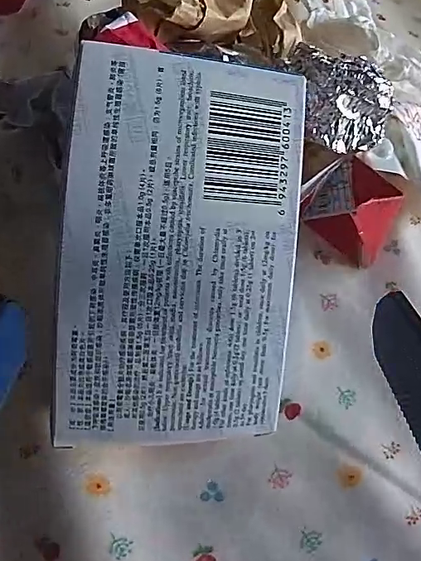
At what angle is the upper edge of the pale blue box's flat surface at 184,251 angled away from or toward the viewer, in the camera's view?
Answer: Toward by 6°
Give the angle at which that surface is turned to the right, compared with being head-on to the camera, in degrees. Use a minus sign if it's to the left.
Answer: 15
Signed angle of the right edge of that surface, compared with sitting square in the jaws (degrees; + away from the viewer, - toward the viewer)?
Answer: 15
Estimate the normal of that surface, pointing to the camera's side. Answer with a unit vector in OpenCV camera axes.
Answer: x=0.30, y=0.15, z=-0.94
